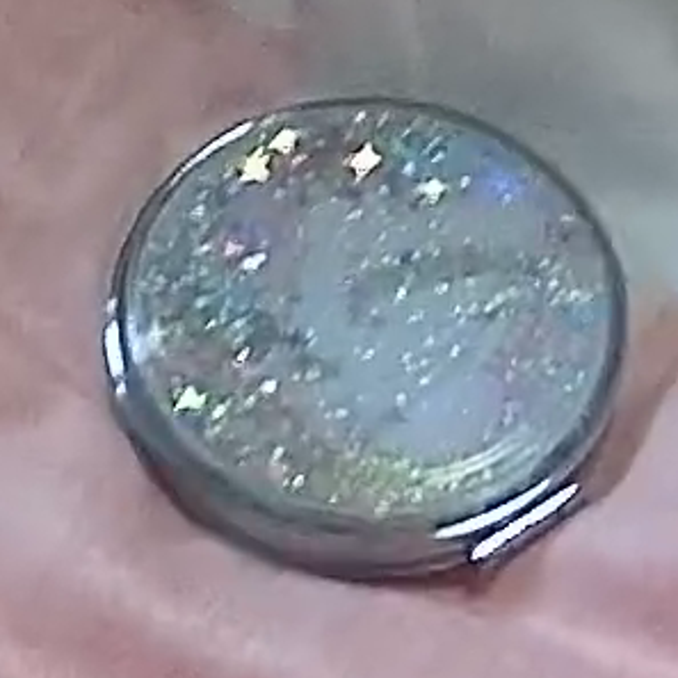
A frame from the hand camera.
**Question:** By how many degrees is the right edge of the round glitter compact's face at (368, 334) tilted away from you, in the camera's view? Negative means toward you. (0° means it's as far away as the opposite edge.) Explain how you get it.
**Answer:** Normal (right, down, forward): x=-0.06, y=-0.51, z=-0.86
Result: -3

